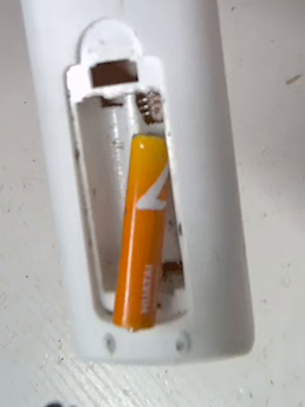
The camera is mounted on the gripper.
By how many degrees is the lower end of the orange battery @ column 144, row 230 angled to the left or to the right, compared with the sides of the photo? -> 5 deg left.
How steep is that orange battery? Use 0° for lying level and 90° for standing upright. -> 11 deg.
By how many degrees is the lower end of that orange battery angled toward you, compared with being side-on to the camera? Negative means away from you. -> -6
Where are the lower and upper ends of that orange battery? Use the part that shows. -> column 135, row 331 and column 153, row 135
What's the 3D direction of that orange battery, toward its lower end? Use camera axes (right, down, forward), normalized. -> x=-0.09, y=0.99, z=0.06
